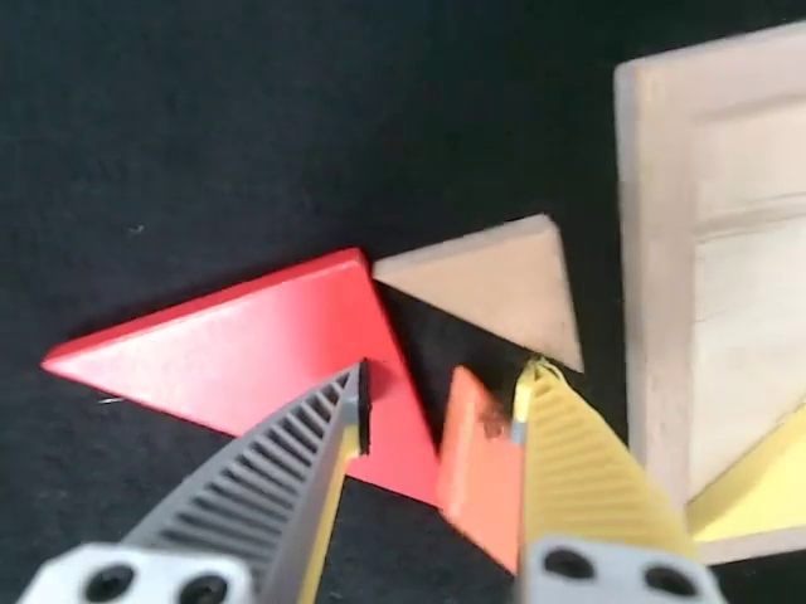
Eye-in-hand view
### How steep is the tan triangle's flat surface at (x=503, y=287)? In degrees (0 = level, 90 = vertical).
6 deg

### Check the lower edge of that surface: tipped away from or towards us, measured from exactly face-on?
Away from us

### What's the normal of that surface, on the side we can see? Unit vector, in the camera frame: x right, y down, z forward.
[0.05, 0.53, -0.85]

